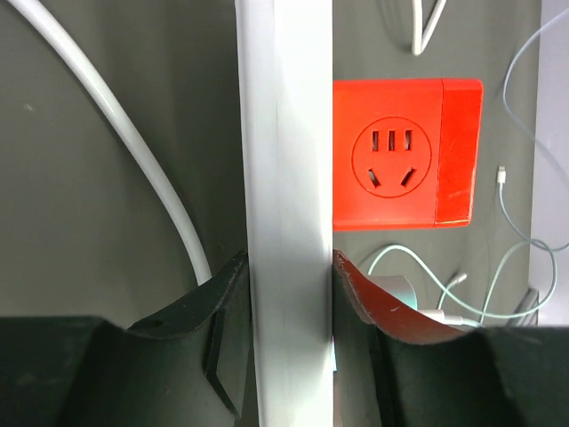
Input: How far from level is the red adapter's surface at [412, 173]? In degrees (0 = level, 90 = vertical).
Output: 40°.
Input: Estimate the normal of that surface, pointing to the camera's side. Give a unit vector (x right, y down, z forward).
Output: (0.01, 0.23, -0.97)
